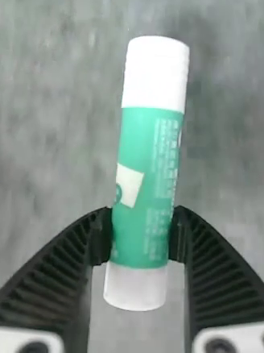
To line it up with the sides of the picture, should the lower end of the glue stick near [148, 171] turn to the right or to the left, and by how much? Turn it 6° right.
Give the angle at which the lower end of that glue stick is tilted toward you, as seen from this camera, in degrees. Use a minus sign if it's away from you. -3
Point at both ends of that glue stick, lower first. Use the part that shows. [133, 310] and [161, 36]
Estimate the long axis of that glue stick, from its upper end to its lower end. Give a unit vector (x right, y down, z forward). (-0.10, 0.99, 0.07)
